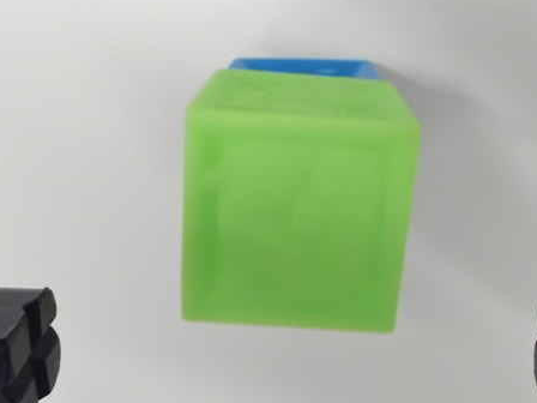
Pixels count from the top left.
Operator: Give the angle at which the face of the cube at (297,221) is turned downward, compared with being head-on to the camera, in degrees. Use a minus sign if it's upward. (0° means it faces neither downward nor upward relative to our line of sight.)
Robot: 22
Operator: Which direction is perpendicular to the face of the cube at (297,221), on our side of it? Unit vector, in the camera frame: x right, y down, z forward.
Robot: x=-0.04, y=0.35, z=-0.94
